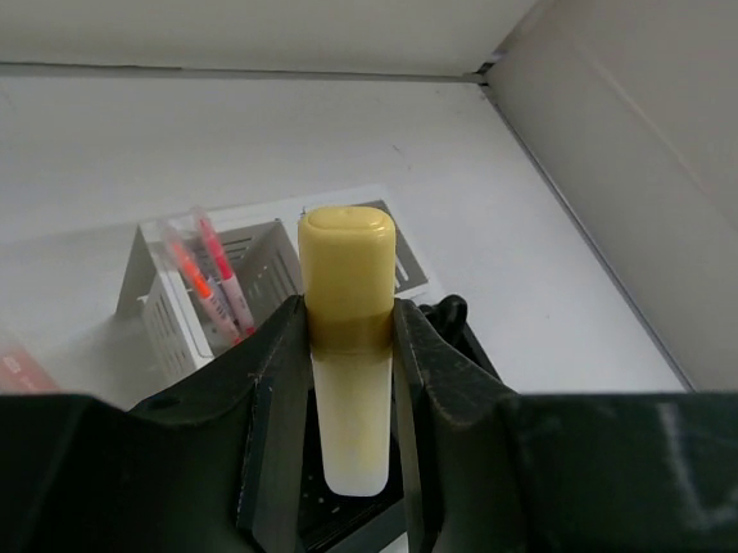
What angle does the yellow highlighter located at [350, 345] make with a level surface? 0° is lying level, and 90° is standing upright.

55 degrees

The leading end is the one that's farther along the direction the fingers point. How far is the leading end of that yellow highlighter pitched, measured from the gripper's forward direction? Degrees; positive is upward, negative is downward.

75

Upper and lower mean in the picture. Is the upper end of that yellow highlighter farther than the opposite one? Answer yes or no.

no

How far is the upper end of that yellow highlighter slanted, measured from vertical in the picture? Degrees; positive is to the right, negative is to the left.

-4

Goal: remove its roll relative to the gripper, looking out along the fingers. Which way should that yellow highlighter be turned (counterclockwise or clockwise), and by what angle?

turn it 1 degree clockwise

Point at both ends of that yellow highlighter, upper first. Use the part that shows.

[341, 207] and [359, 496]

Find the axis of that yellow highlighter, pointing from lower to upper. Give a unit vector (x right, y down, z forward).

[-0.02, -0.78, -0.62]

